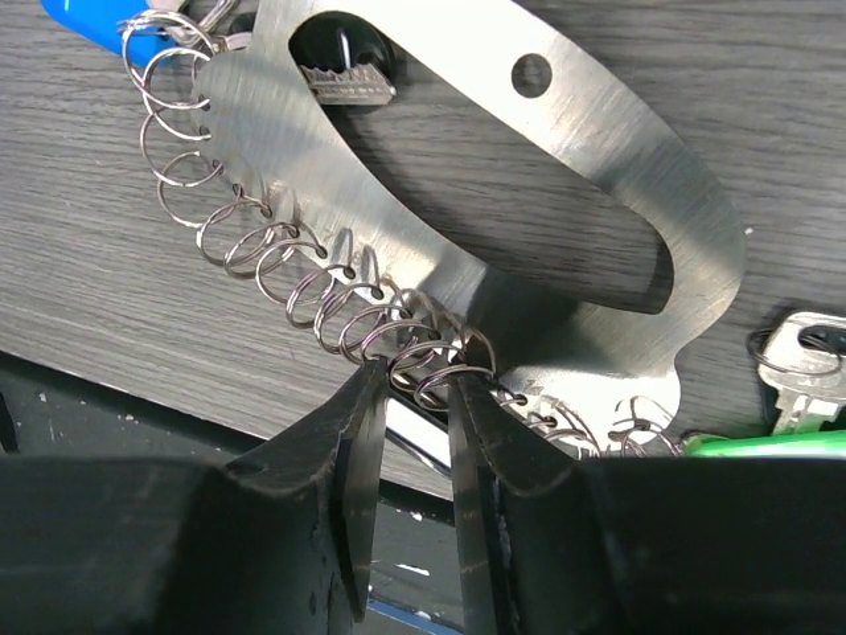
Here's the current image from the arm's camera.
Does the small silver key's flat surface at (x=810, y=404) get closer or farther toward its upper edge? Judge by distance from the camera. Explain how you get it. Normal (right, down, forward): (-0.30, 0.51, -0.81)
Result: closer
